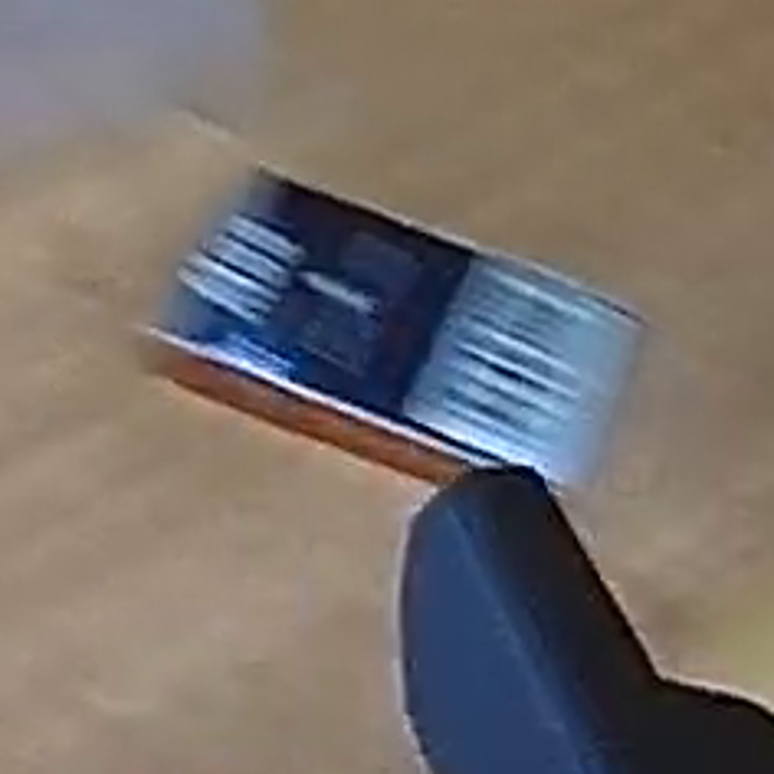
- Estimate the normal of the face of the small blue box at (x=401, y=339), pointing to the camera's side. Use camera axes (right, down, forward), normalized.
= [0.12, -0.55, -0.83]
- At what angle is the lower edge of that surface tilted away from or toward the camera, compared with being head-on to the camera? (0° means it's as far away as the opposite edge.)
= toward by 35°
